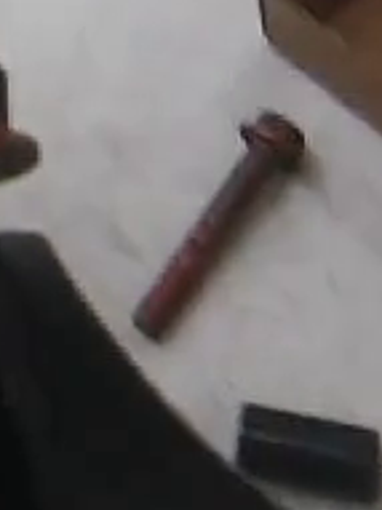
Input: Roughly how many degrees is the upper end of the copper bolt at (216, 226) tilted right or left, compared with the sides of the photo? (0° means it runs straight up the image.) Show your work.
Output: Ends: upper (288, 119); lower (143, 333)
Result: right by 34 degrees
